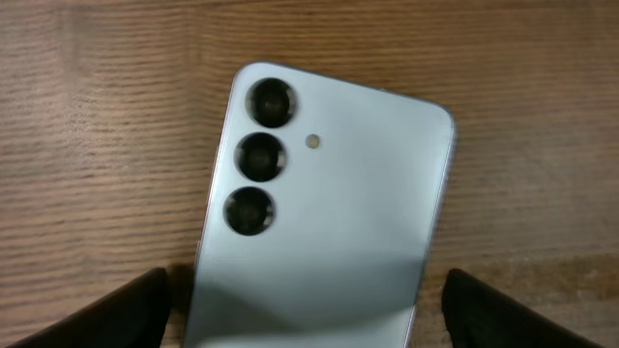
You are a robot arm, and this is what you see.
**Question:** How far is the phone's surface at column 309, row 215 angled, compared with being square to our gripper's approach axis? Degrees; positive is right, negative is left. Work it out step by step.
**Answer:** Normal (right, down, forward): [0.08, 0.02, -1.00]
Fingers: [0.01, -0.44, 0.90]
Result: 5

